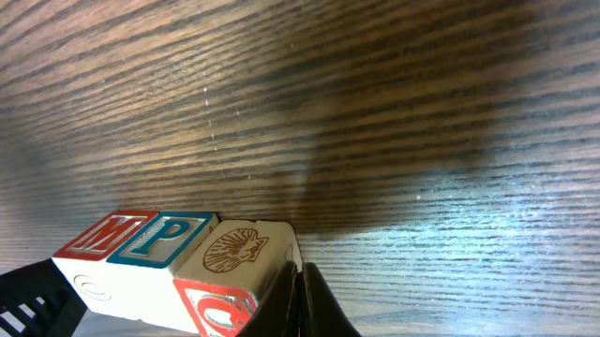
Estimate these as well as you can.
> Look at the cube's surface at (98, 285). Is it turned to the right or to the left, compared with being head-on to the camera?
To the left
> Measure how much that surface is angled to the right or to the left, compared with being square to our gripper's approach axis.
17° to the left
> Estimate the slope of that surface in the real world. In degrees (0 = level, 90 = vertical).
2°
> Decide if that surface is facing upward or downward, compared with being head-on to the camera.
Downward
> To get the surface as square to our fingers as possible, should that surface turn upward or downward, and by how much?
Turn it 5° upward
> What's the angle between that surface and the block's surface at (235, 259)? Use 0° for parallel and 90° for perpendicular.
90°
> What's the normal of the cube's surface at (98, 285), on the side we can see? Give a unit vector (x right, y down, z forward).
[-0.29, 0.47, -0.83]
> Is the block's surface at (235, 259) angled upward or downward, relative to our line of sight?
Upward
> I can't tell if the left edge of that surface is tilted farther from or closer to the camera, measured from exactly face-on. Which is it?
Farther from the camera
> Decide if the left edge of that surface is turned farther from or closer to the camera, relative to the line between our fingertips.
Farther from the camera
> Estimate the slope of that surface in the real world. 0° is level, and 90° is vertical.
90°
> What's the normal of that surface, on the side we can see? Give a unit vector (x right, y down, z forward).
[-0.17, -0.88, -0.44]
